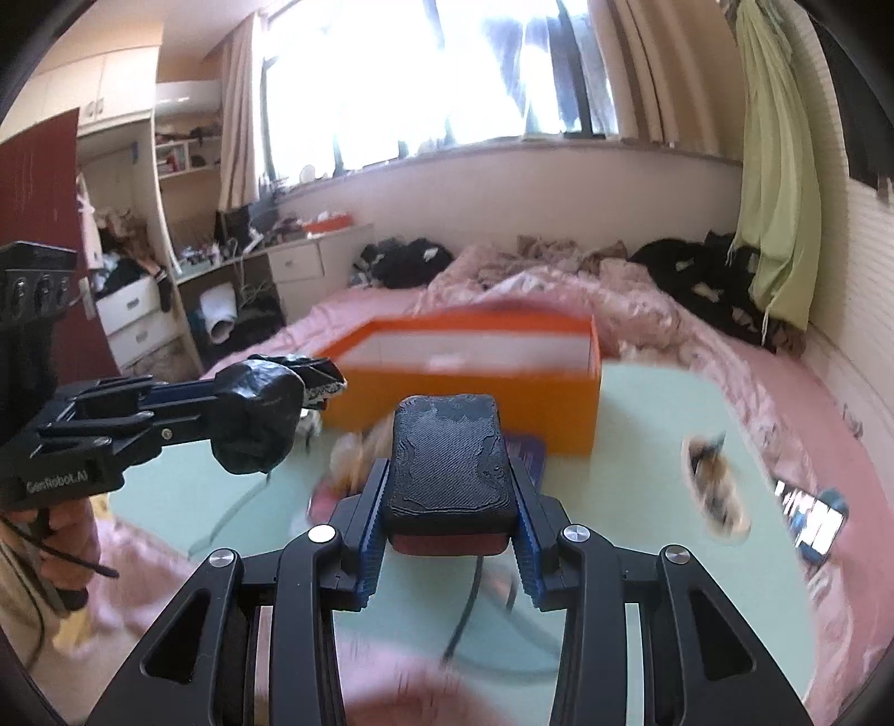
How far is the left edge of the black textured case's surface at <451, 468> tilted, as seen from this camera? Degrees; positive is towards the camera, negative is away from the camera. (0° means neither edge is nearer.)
-5
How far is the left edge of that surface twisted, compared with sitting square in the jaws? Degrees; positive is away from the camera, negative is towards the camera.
5
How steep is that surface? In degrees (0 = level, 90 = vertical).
12°
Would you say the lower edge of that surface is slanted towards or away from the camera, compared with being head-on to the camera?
towards the camera
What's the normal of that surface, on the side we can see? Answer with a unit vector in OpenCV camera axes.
(-0.08, -0.82, -0.56)
